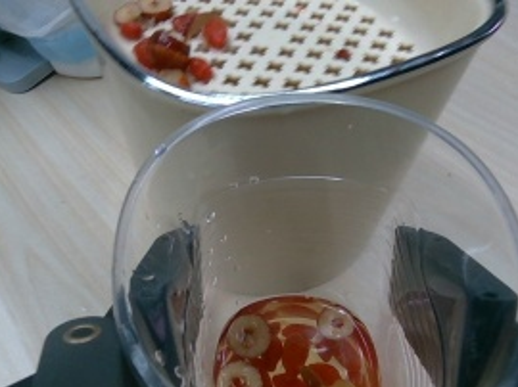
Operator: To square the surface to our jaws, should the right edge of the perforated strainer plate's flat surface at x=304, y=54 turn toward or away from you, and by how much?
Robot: Turn it toward me by 1°.
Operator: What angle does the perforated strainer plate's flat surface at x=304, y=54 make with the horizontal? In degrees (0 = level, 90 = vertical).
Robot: 1°.
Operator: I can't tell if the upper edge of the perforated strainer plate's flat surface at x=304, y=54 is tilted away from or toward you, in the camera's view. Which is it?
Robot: Away.
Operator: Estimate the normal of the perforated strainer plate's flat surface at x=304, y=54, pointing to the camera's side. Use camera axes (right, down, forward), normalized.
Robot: (0.03, -0.66, -0.75)
